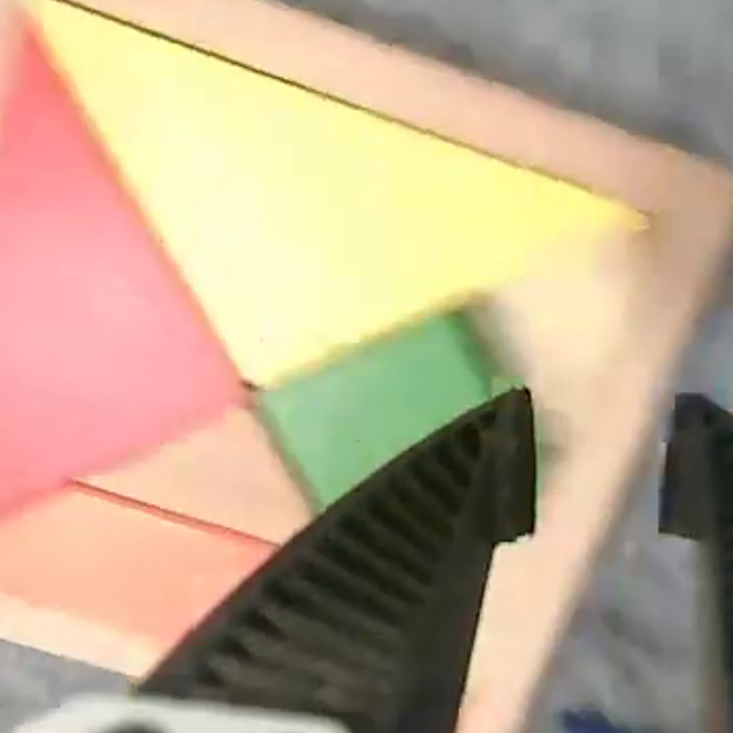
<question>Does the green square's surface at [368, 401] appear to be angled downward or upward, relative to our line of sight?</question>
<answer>down</answer>
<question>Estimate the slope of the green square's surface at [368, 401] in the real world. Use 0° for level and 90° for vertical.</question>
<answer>2 deg</answer>
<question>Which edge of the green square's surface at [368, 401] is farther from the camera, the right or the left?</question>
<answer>left</answer>
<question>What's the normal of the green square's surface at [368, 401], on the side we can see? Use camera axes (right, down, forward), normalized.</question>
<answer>(-0.19, 0.31, -0.93)</answer>
